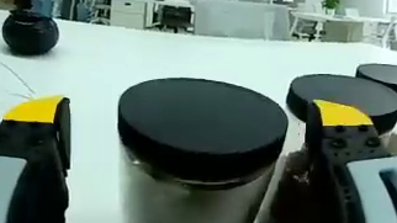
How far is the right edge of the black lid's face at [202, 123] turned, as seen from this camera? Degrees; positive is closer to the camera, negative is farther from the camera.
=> -6
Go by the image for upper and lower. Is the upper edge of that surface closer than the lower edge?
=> no
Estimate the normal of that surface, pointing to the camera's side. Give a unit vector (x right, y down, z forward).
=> [0.05, -0.87, -0.50]
